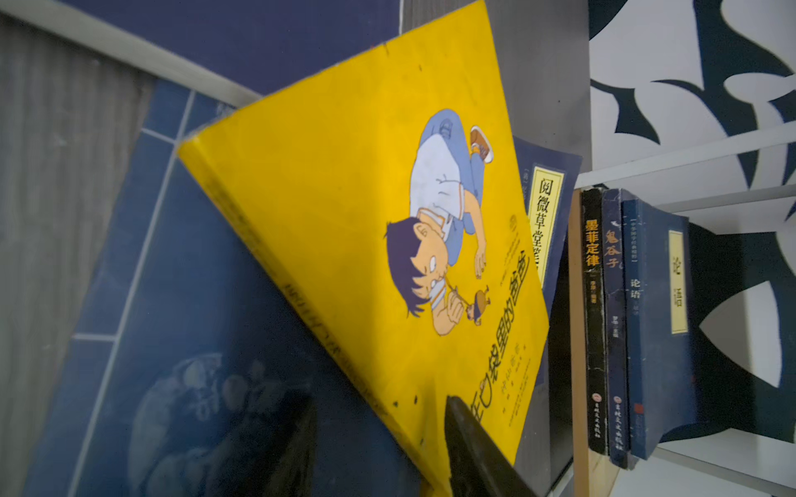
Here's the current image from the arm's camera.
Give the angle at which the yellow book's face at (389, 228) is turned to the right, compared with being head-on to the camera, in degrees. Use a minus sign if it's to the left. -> 45
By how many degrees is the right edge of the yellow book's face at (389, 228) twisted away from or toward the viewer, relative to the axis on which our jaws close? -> away from the viewer by 42°
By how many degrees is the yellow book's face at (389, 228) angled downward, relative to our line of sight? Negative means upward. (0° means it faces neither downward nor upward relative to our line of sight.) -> -3
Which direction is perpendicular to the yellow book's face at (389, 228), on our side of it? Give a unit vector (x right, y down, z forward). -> [0.73, 0.01, -0.69]
